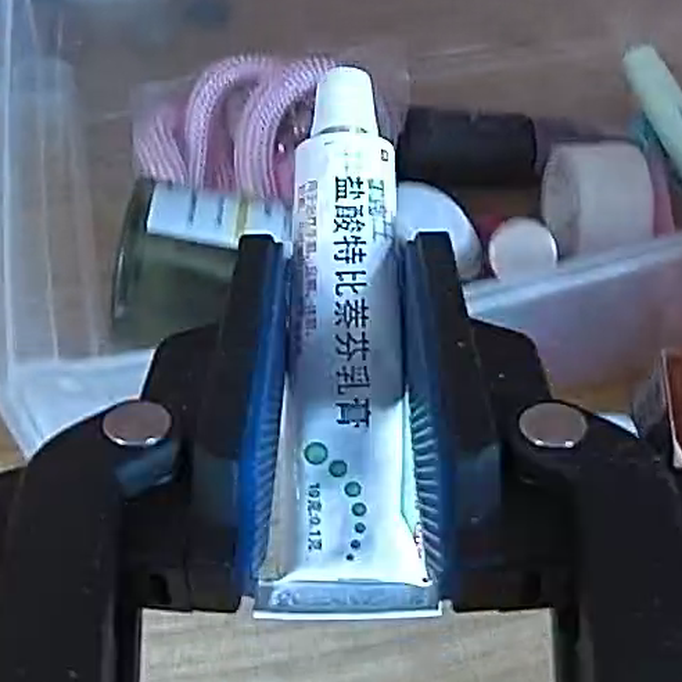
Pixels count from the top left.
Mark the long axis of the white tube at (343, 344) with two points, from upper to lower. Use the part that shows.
(337, 67) and (349, 617)
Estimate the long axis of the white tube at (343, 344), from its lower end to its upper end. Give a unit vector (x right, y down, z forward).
x=-0.02, y=-0.91, z=0.42
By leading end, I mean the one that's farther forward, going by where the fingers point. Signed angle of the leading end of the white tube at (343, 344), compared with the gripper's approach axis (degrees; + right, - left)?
-1
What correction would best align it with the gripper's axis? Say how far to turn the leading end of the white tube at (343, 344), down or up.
Turn it down by 30°.
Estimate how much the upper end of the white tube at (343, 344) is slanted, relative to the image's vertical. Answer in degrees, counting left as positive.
1
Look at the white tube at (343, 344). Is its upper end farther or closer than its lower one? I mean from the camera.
Farther.
